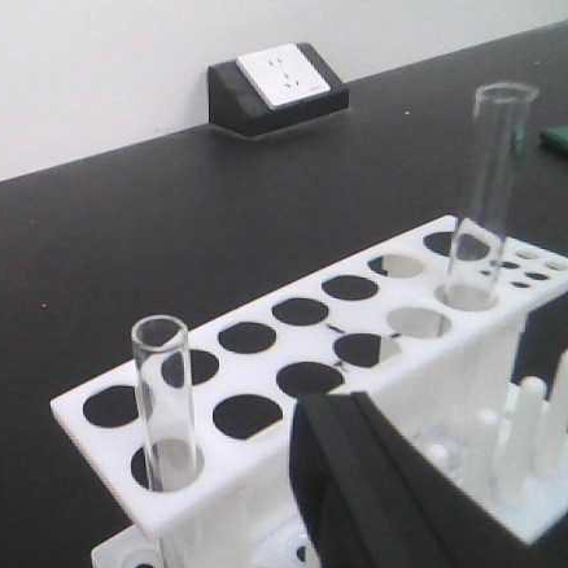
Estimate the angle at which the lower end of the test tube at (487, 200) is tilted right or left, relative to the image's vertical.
Left by 12 deg.
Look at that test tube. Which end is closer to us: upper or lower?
The upper end.
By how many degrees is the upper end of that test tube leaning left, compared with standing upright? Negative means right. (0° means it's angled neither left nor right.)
-2
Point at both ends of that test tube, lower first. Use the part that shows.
(463, 310) and (513, 82)
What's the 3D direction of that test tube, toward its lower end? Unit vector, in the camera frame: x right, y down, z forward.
(-0.01, 0.81, 0.58)
